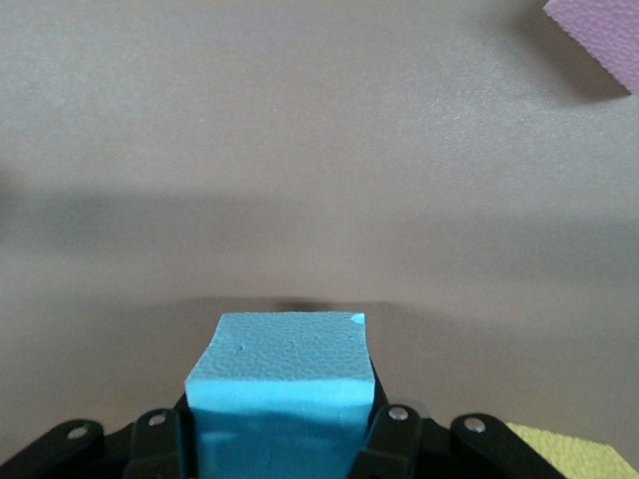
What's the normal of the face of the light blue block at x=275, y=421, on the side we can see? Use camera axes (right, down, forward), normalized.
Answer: [-0.02, 0.23, -0.97]
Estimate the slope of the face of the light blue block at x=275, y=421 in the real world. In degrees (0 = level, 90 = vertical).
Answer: 2 degrees
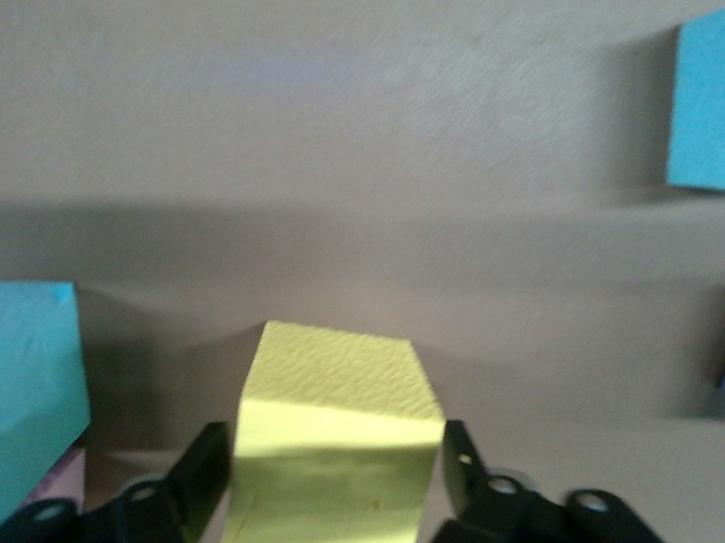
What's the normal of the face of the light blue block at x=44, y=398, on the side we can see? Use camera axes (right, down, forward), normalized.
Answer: [0.99, 0.00, 0.11]
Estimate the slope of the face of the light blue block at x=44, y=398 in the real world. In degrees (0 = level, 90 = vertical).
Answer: 88 degrees
